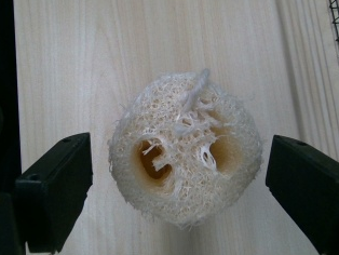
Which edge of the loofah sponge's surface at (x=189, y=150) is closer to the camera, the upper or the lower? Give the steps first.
Normal (right, down, forward): (0.02, 0.07, -1.00)
Result: The upper edge.
